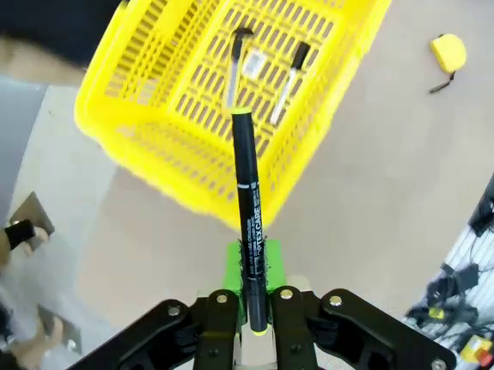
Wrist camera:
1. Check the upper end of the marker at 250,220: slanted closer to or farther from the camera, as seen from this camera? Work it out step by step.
Ends: upper 242,108; lower 257,332
Axis, lower to upper (right, down, forward): [-0.07, -0.98, -0.19]
Result: Closer to the camera.
